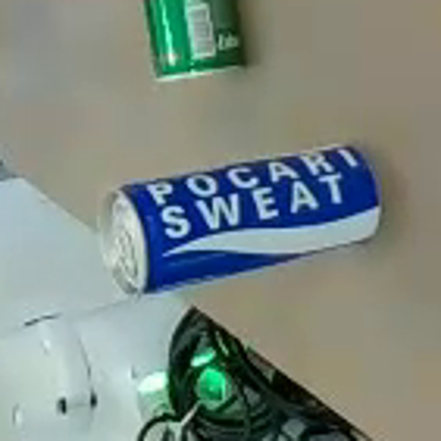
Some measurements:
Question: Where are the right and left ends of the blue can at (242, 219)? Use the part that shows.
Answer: (379, 184) and (105, 253)

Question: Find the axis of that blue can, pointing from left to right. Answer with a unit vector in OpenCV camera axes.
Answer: x=0.89, y=-0.22, z=0.40

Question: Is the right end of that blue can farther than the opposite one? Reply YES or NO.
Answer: YES

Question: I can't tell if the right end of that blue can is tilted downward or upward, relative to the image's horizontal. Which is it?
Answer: Up

